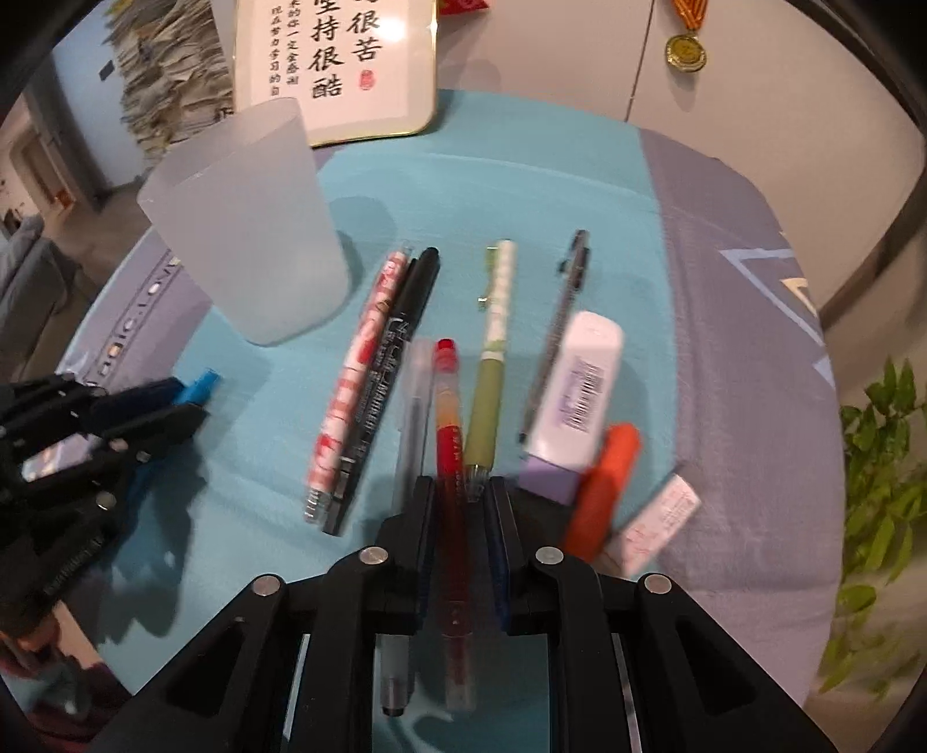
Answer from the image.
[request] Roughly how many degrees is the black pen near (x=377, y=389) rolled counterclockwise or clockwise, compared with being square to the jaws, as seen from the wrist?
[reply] 17° CW
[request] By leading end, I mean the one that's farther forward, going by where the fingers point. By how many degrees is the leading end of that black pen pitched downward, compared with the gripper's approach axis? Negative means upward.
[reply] -53
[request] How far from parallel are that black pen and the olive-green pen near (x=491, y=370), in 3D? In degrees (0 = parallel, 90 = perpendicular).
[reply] 6°
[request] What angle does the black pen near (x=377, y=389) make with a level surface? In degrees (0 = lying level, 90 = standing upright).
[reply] 2°
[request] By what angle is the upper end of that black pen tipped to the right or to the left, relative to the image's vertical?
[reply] 19° right
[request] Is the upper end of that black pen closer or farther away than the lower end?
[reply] farther away
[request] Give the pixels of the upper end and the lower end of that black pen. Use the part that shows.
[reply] (x=432, y=247) and (x=331, y=534)
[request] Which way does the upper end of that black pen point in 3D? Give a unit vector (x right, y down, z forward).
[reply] (0.24, -0.88, 0.41)
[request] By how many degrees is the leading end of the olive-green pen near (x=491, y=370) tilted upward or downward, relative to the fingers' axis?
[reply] 50° up
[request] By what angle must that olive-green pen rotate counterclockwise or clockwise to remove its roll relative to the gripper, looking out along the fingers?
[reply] turn it 11° CCW
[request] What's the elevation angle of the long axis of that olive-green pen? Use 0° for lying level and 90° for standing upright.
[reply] 1°
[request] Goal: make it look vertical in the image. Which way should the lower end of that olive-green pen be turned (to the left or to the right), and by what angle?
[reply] turn it 7° right
